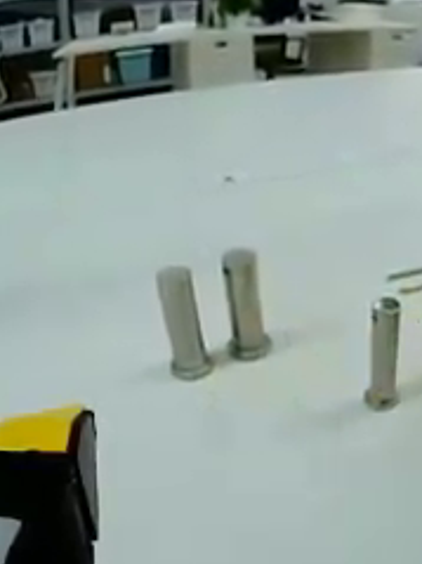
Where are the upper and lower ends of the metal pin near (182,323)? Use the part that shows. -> (171,266) and (195,379)
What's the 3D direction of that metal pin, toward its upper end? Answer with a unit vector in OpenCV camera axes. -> [-0.12, -0.86, -0.50]
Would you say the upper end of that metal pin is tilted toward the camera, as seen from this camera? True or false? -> true
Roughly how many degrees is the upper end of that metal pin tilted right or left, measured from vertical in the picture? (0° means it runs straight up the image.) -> 12° left
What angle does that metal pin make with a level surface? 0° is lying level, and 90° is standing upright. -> 88°
